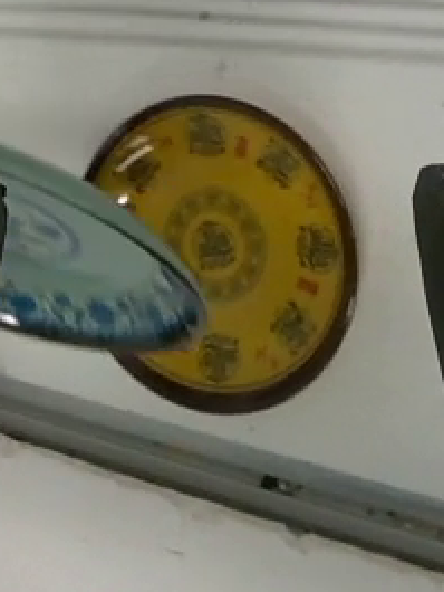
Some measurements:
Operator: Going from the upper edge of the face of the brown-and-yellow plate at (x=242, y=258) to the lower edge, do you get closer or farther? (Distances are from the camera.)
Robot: farther
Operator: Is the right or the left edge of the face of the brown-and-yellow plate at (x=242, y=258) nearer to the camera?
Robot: the right edge
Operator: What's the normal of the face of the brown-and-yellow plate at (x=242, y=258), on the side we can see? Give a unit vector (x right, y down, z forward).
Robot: [-0.44, 0.25, -0.86]
